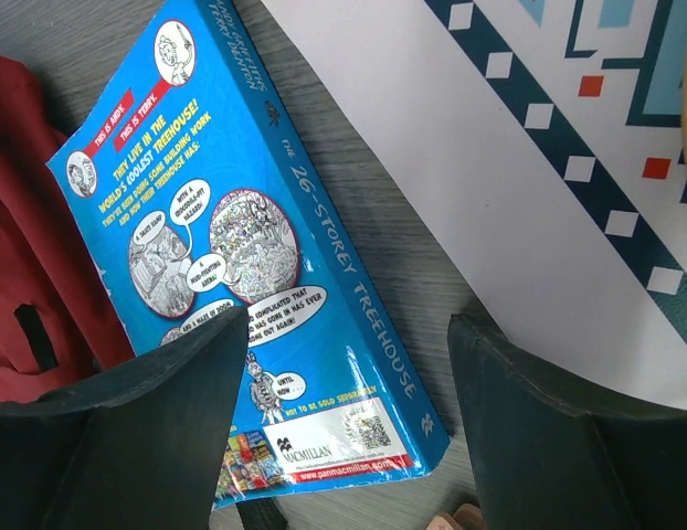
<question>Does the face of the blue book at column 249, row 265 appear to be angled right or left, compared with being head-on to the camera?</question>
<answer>left</answer>
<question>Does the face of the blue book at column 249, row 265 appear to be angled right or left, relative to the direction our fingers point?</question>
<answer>left</answer>
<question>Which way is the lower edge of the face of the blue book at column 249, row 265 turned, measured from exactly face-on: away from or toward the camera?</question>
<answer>away</answer>
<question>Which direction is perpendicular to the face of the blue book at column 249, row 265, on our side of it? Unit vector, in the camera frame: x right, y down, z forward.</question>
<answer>[-0.52, 0.24, -0.82]</answer>
